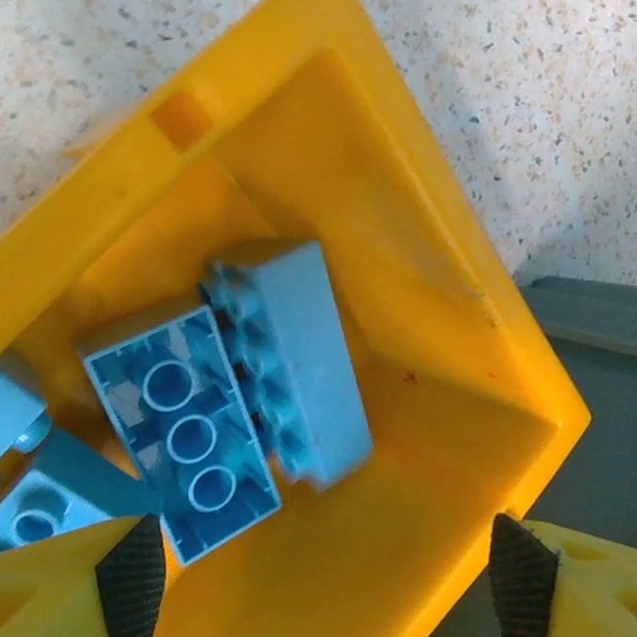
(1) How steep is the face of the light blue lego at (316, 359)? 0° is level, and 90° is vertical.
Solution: 2°
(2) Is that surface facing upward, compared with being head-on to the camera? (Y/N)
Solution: N
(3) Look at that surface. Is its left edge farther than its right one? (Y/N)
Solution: N
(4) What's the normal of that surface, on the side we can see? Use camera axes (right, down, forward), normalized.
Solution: [0.49, 0.15, -0.86]
